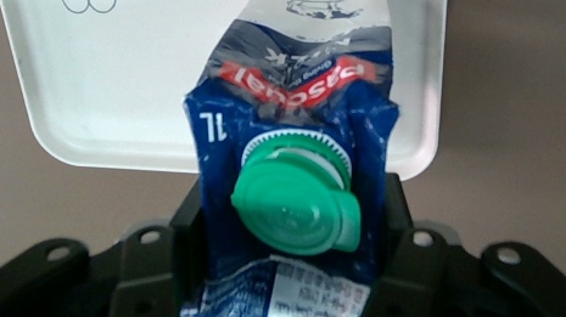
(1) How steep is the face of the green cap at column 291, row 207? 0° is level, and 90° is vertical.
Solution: 6°
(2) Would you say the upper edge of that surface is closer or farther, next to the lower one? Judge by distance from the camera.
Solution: closer
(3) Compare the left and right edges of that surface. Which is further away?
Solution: left
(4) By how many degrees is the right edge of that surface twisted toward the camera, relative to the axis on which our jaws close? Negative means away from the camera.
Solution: 11
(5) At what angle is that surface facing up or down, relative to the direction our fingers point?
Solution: down by 14°
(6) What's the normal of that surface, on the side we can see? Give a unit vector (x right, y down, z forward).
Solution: (-0.27, 0.59, -0.77)
